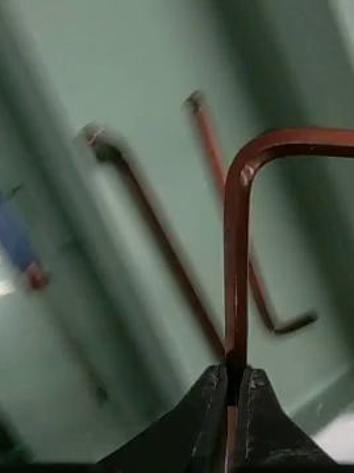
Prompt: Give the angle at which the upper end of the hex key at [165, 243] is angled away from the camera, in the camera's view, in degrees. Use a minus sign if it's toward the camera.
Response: -3

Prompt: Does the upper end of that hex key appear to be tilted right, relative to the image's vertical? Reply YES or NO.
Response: NO

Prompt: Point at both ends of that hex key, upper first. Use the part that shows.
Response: [100, 119] and [223, 356]

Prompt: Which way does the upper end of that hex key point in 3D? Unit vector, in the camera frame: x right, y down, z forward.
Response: (-0.45, -0.89, -0.05)

